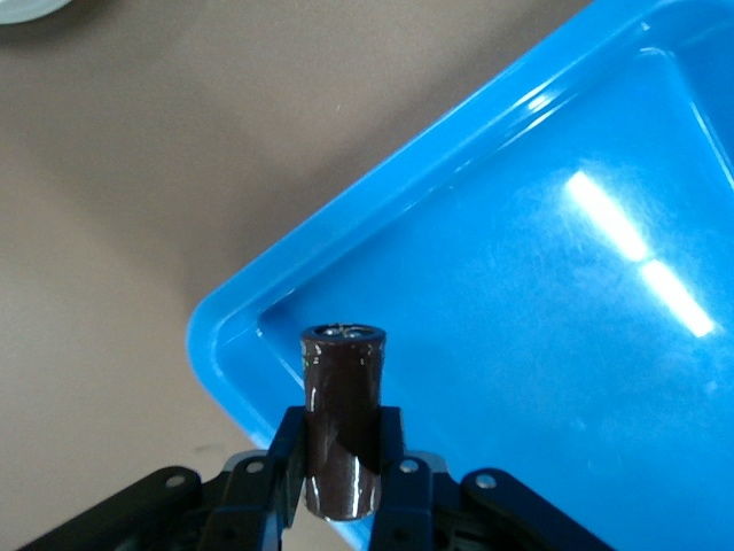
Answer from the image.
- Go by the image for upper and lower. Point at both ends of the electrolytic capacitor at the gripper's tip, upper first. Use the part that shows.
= (338,324) and (348,521)
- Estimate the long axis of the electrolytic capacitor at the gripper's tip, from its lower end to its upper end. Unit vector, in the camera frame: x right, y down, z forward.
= x=-0.04, y=-1.00, z=-0.08
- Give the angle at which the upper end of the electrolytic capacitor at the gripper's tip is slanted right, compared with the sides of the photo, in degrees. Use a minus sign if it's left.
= -3
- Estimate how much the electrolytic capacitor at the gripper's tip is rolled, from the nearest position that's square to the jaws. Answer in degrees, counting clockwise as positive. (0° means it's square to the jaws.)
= -1
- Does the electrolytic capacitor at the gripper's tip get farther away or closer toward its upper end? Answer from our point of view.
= Closer.
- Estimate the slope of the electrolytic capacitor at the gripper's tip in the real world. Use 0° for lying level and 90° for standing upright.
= 15 deg.
